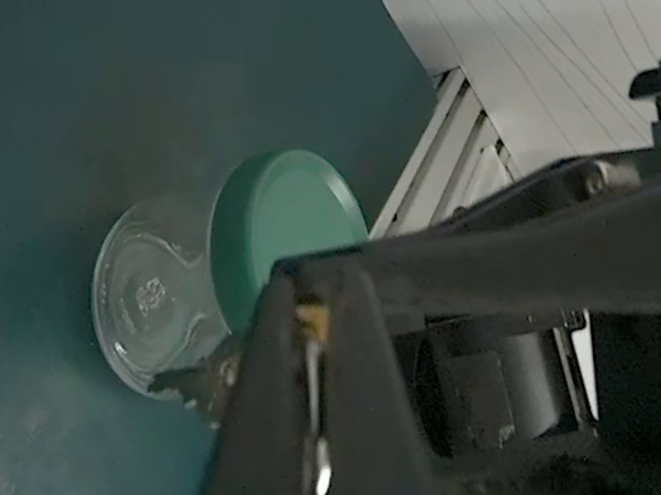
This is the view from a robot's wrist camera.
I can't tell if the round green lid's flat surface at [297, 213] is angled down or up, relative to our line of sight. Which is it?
Up

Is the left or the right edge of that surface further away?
Right

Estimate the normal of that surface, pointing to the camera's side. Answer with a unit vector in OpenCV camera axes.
(0.75, -0.17, -0.64)

